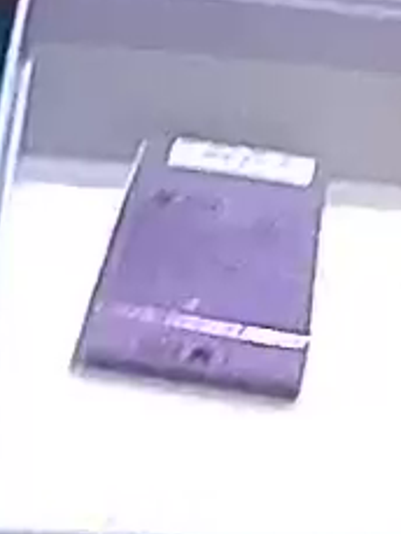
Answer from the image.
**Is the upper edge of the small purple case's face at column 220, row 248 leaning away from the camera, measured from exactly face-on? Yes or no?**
Yes

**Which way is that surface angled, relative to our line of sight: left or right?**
Right

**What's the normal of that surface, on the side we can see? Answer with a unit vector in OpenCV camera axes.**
x=0.14, y=-0.84, z=-0.53

